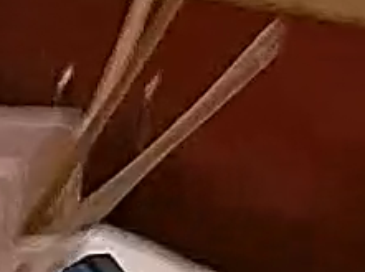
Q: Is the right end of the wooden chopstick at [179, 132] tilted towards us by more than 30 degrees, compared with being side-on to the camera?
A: No
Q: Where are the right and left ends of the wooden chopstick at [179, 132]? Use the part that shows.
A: [286, 26] and [68, 234]
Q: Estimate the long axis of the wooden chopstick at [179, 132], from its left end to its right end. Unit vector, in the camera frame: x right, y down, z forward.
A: [0.72, -0.64, -0.26]
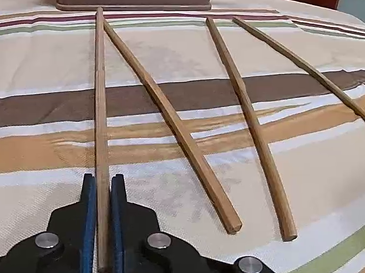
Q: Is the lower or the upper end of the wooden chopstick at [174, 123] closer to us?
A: The lower end
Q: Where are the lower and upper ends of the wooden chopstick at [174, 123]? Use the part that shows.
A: [239, 230] and [103, 19]
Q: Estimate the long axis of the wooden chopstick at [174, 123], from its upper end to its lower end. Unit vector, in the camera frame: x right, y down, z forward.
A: [0.44, 0.69, -0.57]
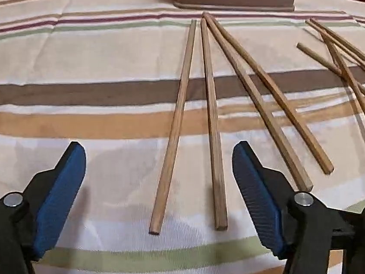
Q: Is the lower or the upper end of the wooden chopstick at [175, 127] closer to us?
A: The lower end
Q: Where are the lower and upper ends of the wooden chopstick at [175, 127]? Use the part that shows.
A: [154, 234] and [194, 19]
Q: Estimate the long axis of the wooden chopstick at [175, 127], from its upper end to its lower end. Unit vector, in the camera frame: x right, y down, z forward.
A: [-0.12, 0.78, -0.62]
